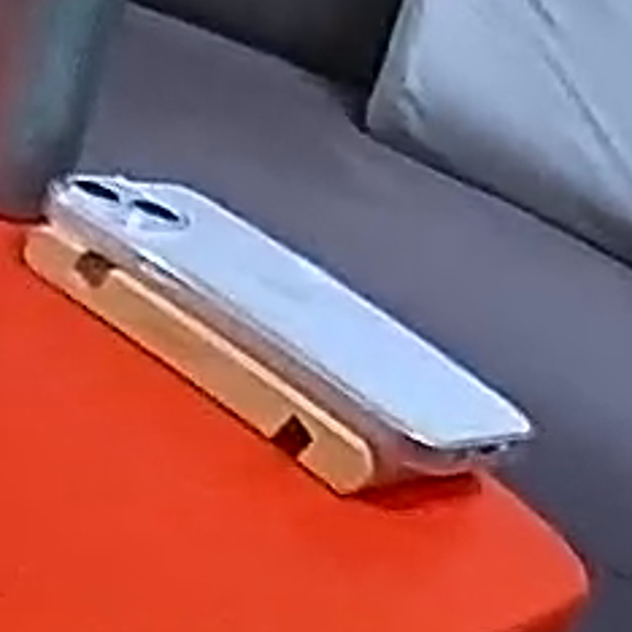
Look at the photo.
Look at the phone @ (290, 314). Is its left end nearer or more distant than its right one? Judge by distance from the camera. more distant
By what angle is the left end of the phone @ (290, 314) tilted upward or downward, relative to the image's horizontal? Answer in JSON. {"direction": "up", "degrees": 35}
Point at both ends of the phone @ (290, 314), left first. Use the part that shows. (66, 168) and (503, 474)
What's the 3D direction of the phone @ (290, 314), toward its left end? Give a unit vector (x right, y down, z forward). x=-0.75, y=-0.51, z=0.43
